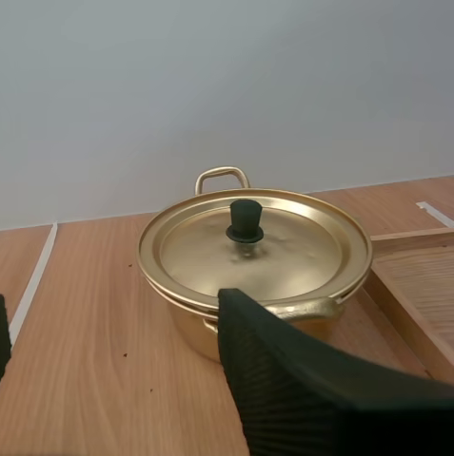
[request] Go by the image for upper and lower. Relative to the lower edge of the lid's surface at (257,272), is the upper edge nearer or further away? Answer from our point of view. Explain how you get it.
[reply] Normal (right, down, forward): (0.00, -0.83, -0.56)
Result: Further away
